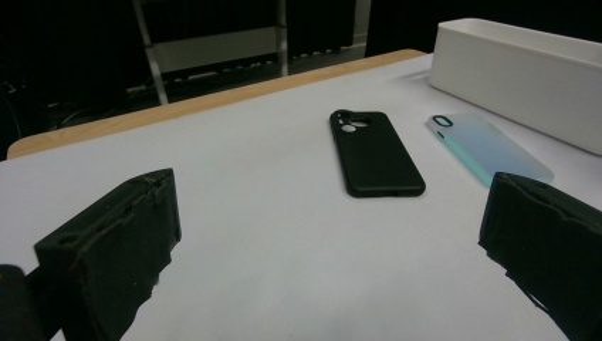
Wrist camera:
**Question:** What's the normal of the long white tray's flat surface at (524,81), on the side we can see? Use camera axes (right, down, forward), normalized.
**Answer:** (-0.85, 0.35, -0.38)

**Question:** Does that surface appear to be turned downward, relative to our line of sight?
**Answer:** Yep.

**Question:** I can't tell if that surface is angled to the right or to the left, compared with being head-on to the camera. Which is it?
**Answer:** Left.

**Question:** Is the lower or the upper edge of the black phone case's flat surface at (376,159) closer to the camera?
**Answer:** Lower.

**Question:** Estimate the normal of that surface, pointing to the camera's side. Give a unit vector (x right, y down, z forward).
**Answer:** (0.02, -0.79, -0.61)

